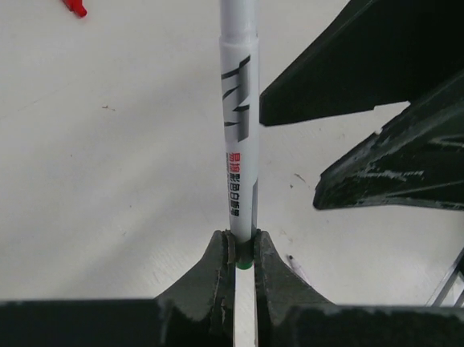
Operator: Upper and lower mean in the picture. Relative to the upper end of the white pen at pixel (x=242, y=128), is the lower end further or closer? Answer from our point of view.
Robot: further
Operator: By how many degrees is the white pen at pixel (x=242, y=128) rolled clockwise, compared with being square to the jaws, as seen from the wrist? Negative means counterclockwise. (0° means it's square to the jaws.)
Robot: 0
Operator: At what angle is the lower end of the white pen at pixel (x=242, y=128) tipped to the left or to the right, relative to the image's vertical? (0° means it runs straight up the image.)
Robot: right by 1 degree
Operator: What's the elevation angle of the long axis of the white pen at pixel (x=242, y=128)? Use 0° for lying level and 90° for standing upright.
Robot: 48 degrees
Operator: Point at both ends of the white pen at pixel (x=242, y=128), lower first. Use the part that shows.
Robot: (x=244, y=243) and (x=240, y=0)
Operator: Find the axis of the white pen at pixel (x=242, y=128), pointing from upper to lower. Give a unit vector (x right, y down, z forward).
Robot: x=0.03, y=0.78, z=0.62
